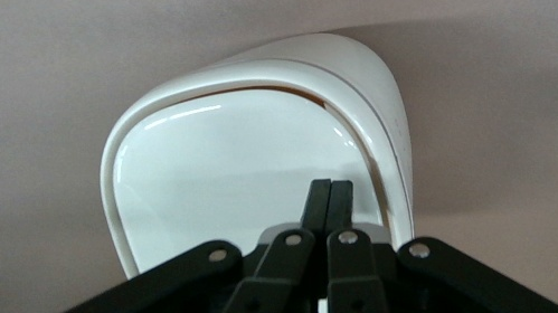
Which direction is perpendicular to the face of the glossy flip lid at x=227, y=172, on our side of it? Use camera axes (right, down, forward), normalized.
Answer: (-0.31, 0.40, -0.86)
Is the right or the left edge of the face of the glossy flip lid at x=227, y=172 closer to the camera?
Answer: the right edge
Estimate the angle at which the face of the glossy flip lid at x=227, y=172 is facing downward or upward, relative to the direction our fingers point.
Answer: 2 deg downward
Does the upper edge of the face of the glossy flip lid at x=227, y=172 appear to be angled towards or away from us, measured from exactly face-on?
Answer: towards us
